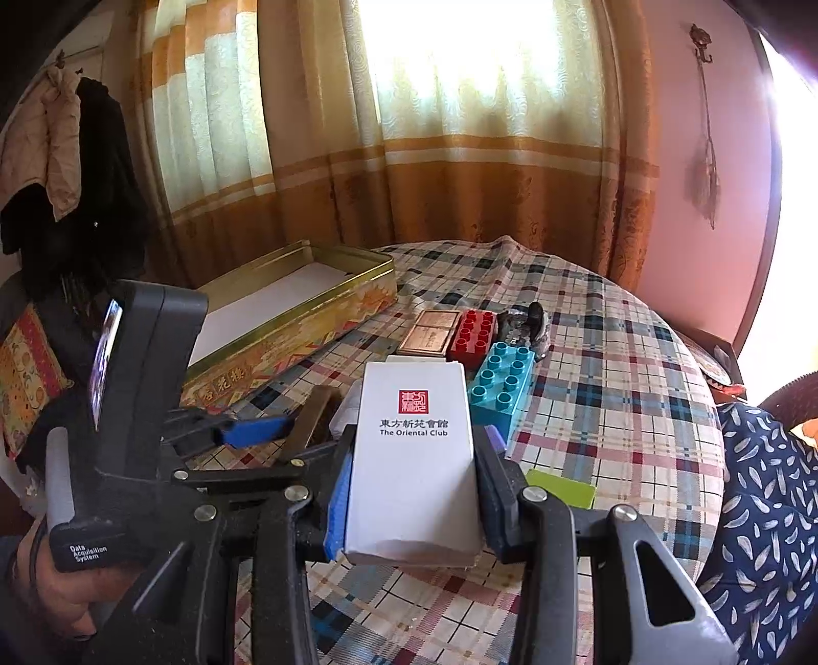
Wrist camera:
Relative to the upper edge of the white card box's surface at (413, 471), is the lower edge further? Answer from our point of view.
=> no
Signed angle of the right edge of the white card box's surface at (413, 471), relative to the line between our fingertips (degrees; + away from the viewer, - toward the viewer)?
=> 1
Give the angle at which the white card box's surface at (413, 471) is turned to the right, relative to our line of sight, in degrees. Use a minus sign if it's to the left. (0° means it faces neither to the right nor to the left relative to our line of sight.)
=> 2
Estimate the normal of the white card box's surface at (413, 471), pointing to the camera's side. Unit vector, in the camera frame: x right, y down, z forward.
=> [0.01, -0.76, -0.65]
